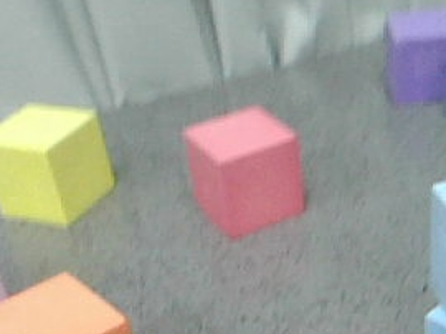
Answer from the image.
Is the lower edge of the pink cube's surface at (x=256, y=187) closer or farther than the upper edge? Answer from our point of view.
Farther
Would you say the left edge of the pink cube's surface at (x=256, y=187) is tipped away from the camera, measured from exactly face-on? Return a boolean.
False
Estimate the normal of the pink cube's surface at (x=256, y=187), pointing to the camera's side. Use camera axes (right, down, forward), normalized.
(0.44, 0.36, -0.82)
